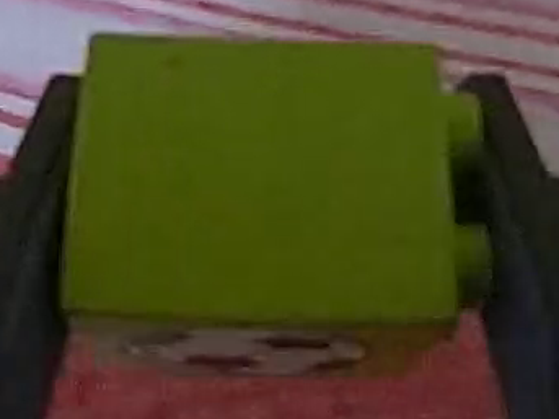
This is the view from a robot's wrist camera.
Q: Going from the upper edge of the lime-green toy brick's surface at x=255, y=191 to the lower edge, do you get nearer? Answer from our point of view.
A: Yes.
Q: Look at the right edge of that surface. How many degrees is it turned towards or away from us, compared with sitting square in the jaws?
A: 1° towards.
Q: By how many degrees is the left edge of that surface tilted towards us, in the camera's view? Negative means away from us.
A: -1
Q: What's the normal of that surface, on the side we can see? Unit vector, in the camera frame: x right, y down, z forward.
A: (0.00, -0.34, -0.94)
